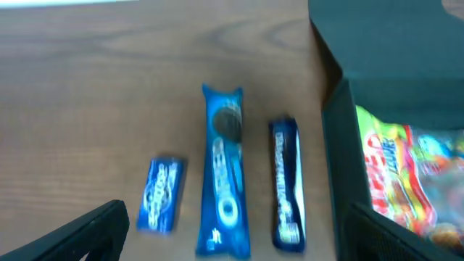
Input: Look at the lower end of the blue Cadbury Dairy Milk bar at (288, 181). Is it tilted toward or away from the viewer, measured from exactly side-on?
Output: Toward
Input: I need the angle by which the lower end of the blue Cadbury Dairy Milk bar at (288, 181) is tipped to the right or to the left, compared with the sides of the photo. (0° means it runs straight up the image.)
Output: 3° right
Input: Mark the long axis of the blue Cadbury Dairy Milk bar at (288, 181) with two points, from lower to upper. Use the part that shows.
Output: (291, 251) and (284, 118)
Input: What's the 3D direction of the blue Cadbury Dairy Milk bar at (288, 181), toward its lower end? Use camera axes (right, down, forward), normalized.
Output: (-0.04, 0.92, -0.40)
